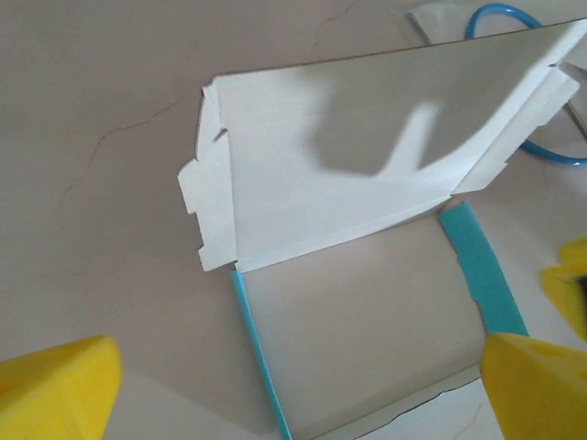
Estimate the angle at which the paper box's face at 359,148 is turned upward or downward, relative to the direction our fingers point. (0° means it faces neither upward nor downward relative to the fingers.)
36° down
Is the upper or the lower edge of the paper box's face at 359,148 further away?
lower
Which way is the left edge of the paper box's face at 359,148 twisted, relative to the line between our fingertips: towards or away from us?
towards
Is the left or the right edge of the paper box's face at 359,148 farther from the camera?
right
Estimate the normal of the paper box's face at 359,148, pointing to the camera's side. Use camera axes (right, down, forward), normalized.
(0.35, 0.82, -0.45)
